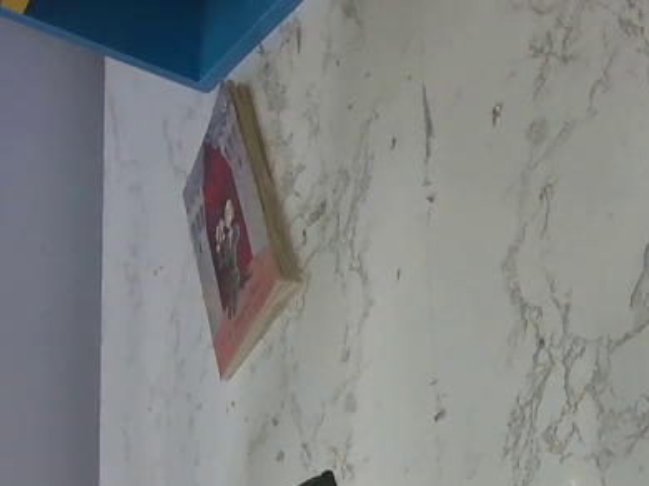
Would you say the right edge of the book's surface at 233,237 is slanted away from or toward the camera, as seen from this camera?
toward
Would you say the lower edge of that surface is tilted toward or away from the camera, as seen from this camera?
toward
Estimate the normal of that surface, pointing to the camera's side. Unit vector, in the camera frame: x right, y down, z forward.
(-0.89, -0.13, -0.44)
